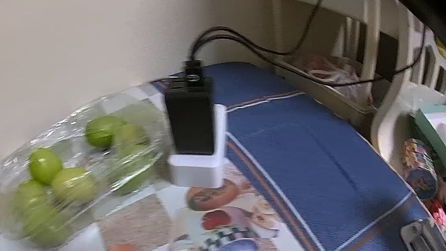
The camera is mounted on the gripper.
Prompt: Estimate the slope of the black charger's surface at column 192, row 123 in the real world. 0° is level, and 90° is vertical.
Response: 89°

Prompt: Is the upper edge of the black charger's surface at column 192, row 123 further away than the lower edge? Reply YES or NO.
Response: NO

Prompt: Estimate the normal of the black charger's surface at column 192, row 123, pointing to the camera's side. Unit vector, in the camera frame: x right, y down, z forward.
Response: x=-0.01, y=0.57, z=-0.82

